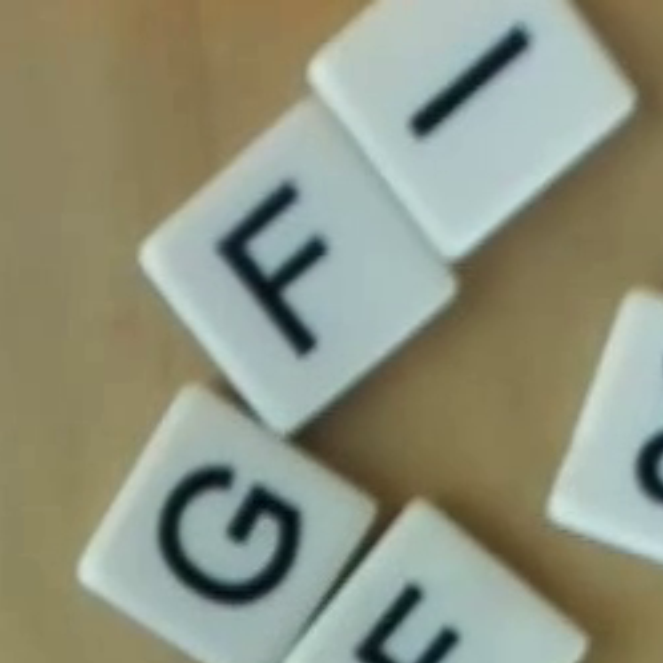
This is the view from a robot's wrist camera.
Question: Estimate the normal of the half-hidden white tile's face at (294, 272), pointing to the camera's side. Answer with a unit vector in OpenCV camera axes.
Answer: x=-0.06, y=-0.04, z=-1.00

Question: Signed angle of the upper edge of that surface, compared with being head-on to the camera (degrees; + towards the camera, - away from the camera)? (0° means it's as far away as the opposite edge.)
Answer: -4

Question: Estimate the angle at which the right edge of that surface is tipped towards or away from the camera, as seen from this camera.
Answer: towards by 4°

